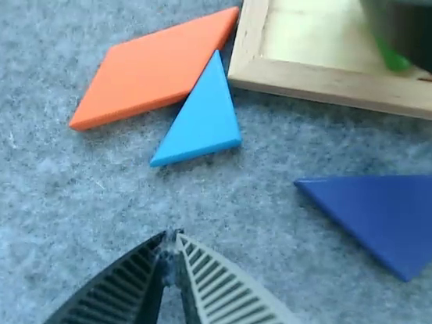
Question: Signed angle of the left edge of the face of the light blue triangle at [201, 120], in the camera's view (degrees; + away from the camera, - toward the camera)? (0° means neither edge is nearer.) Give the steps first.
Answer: Normal (right, down, forward): (-0.10, -0.14, -0.98)
Result: 8

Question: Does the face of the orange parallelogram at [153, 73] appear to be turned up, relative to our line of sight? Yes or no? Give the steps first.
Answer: Normal (right, down, forward): (-0.09, -0.15, -0.99)
Result: yes

